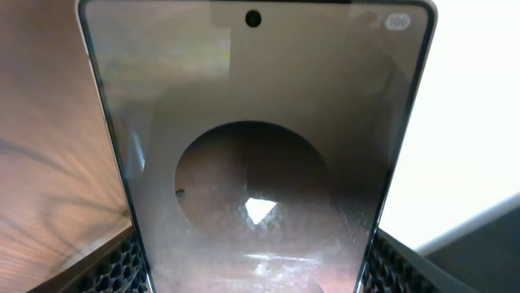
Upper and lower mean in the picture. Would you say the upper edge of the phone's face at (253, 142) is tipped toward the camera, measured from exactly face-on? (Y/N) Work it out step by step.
Normal (right, down, forward): (-0.04, 0.40, -0.92)
Result: Y
